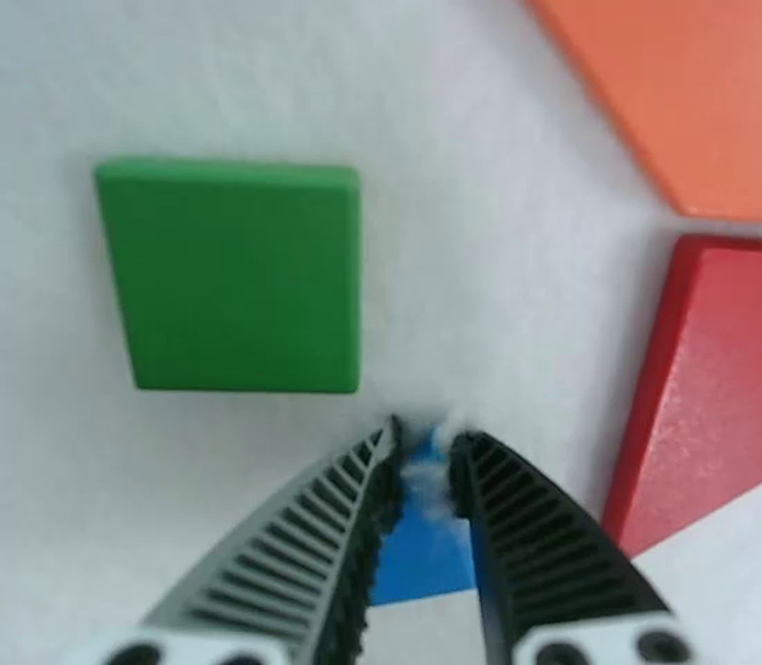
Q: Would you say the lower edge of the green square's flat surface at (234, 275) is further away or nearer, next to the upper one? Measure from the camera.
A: further away
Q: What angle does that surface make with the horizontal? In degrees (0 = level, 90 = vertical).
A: 1°
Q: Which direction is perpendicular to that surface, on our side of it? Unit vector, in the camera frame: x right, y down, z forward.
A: x=-0.07, y=0.48, z=-0.87
